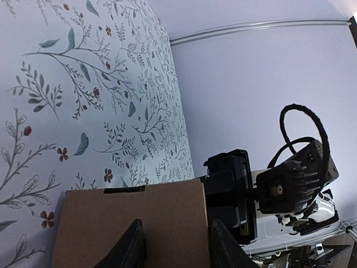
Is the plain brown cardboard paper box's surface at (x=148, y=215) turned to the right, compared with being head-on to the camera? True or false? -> False.
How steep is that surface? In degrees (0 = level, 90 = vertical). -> 88°.
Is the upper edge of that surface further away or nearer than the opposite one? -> Further away.
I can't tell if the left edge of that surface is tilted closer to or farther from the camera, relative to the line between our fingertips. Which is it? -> Farther.
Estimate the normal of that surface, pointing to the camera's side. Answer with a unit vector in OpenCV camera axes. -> (-0.24, -0.59, -0.77)
